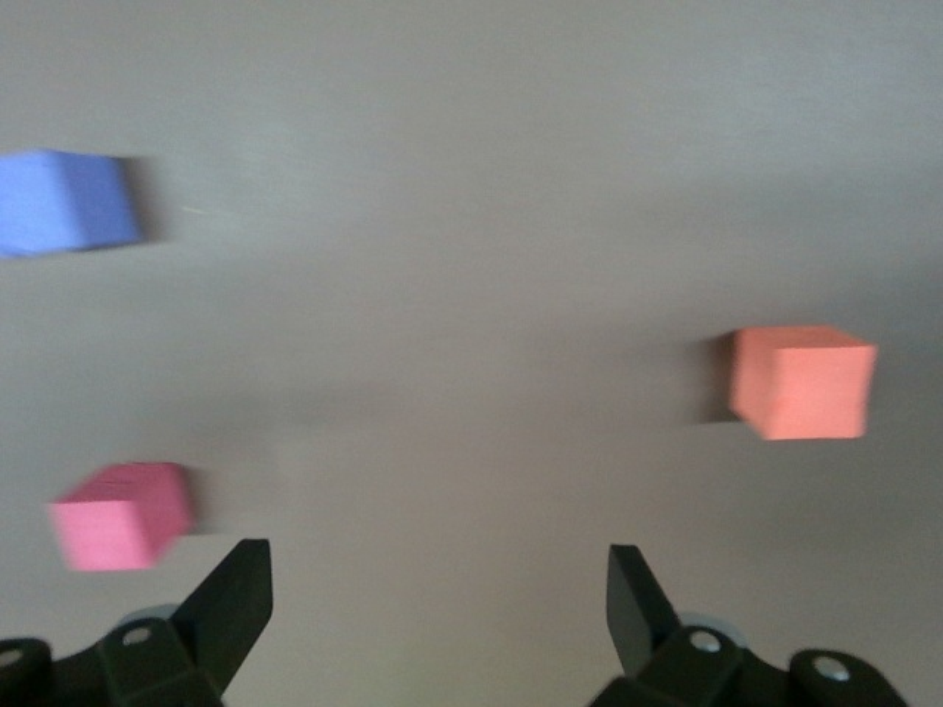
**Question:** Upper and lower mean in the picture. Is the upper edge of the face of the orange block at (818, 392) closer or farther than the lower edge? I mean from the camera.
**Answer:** closer

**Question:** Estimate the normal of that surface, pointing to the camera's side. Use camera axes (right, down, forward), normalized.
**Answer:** (-0.08, 0.23, -0.97)

